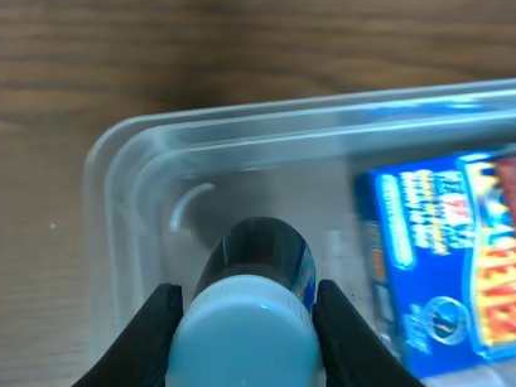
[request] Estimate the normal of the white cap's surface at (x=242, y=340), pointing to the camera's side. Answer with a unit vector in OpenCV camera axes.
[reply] x=0.04, y=0.08, z=-1.00
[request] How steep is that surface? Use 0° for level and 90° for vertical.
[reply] 10 deg
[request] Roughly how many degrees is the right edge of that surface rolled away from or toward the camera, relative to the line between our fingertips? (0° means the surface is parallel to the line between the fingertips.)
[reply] 1 deg toward
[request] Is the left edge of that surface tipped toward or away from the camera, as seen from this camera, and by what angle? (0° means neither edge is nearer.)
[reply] 0 deg
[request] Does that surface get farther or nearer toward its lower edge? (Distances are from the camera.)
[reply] farther
